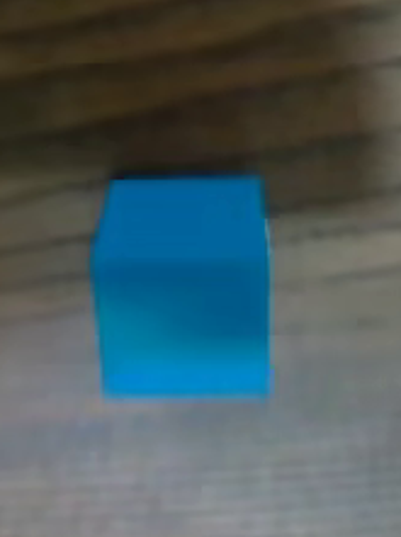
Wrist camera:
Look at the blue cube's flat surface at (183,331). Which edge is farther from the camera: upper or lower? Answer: The lower edge.
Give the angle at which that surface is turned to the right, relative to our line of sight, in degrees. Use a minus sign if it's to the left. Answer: -3
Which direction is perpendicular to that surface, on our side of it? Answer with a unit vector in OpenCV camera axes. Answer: x=-0.02, y=0.47, z=-0.88
